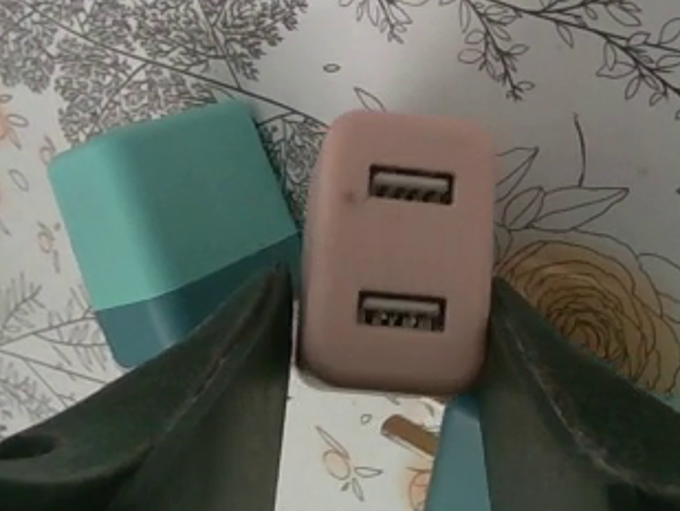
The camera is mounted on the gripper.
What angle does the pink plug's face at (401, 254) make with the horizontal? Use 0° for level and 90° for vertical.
48 deg
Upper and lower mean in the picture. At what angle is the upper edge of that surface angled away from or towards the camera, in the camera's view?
away by 3 deg
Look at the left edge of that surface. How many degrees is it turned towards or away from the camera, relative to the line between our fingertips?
towards by 7 deg
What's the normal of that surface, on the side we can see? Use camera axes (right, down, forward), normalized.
(0.06, -0.04, -1.00)
